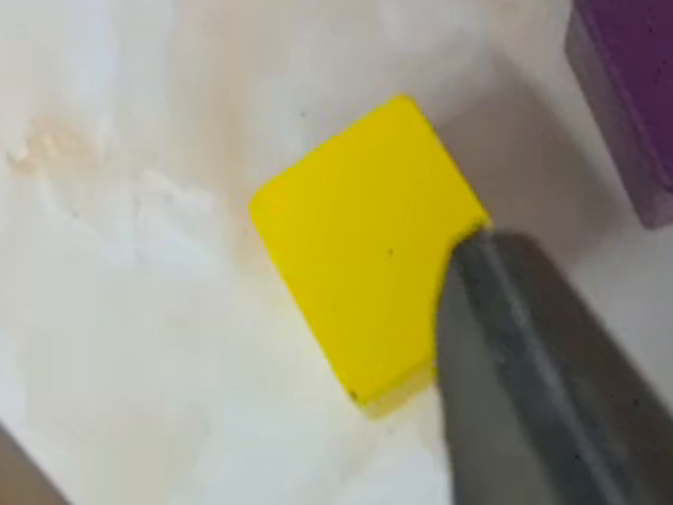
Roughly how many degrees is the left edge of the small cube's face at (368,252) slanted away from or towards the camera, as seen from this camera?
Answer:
away by 4 degrees
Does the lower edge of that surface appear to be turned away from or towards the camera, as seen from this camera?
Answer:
towards
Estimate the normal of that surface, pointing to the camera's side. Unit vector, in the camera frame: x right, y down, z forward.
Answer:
(-0.09, -0.15, -0.98)
